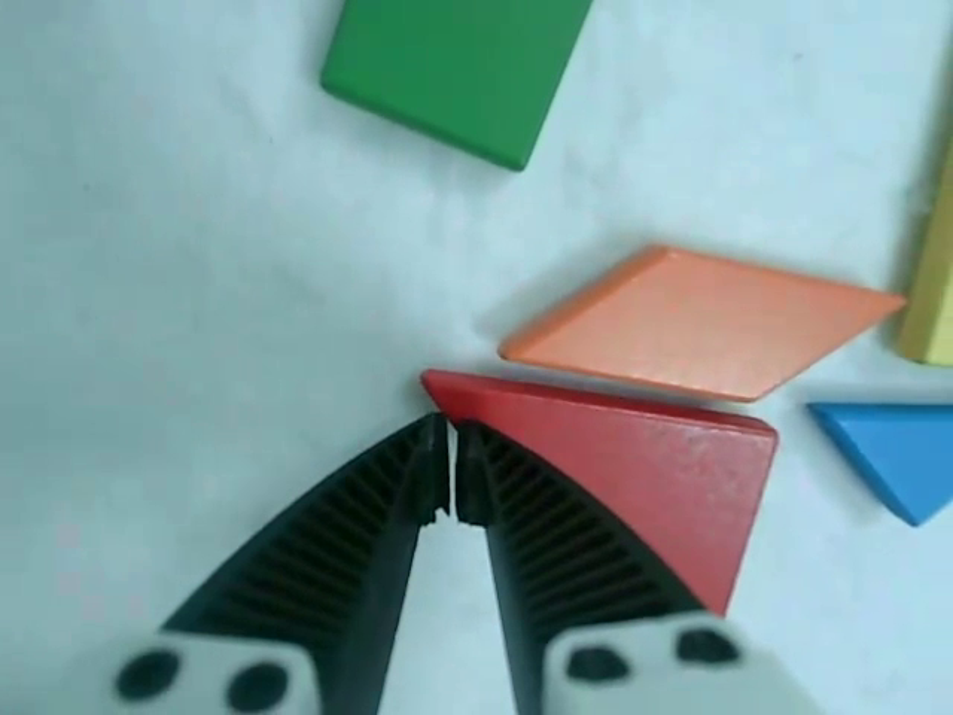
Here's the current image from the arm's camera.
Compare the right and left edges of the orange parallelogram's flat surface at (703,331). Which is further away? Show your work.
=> Normal (right, down, forward): (0.07, 0.30, -0.95)
Result: the right edge
